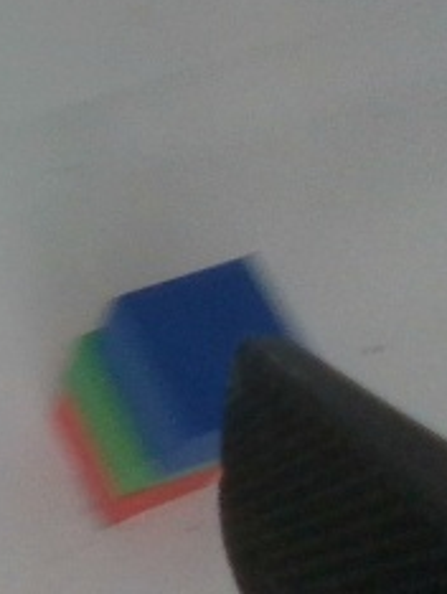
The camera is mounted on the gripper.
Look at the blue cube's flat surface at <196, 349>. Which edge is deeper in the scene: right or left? right
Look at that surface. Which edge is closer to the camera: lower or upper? lower
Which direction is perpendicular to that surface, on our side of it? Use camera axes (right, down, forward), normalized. [0.22, -0.38, -0.90]
